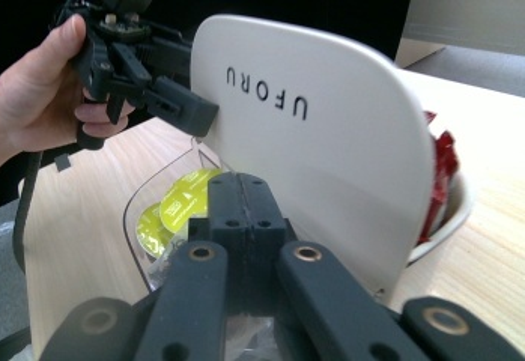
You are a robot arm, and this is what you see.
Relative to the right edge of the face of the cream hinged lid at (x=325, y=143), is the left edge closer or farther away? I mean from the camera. farther away
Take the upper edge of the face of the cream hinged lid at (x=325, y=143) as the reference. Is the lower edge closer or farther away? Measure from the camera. farther away
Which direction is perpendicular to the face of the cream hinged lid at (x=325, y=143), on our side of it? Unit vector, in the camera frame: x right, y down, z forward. [-0.80, 0.30, -0.52]
